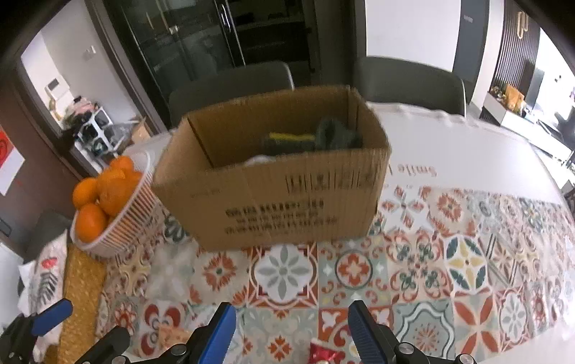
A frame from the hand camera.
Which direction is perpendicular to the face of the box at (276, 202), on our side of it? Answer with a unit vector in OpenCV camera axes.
[0.02, 0.73, -0.68]
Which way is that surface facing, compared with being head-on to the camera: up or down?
Down.
